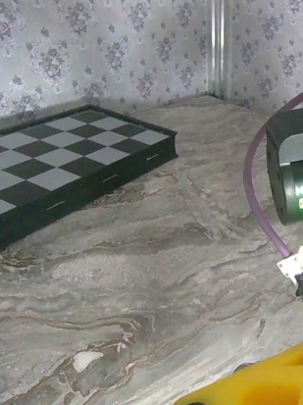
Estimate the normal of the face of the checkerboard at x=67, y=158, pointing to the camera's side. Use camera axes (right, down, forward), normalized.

(-0.08, -0.84, -0.54)

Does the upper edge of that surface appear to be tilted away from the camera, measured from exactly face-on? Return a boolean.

True

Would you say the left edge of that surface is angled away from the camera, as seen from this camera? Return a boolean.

True

